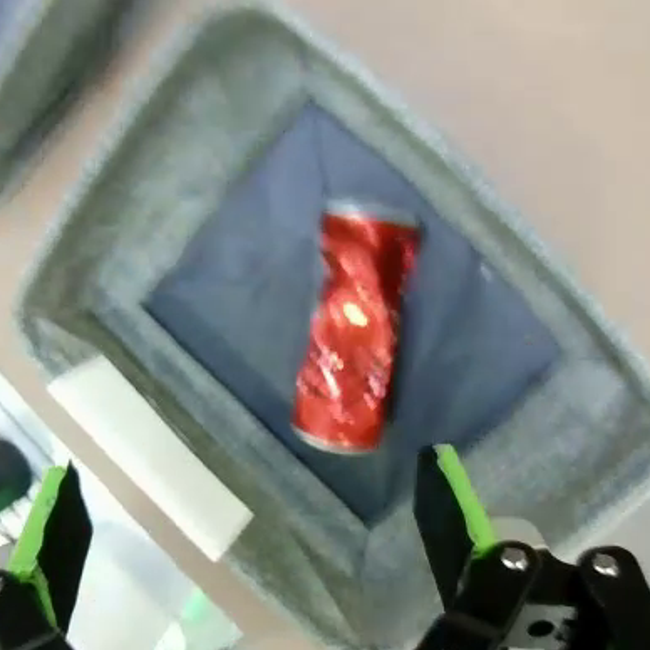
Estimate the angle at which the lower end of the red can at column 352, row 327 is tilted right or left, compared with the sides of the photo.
10 degrees left
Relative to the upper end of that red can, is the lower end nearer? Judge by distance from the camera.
nope
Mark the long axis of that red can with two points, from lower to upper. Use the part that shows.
column 329, row 450 and column 372, row 204
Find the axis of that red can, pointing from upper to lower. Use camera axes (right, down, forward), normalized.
[-0.16, 0.97, 0.21]
